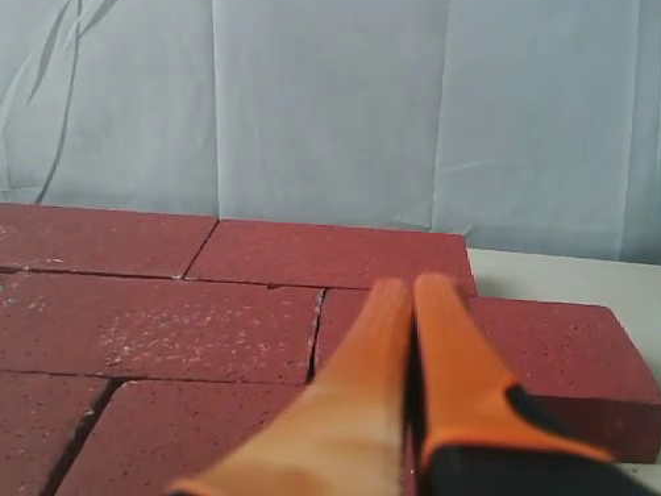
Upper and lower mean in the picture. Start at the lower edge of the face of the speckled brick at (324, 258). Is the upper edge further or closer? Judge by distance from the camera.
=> further
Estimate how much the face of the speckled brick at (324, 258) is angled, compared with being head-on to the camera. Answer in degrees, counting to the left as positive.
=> -5
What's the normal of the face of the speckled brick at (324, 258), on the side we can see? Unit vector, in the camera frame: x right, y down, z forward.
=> x=0.04, y=-0.89, z=-0.46
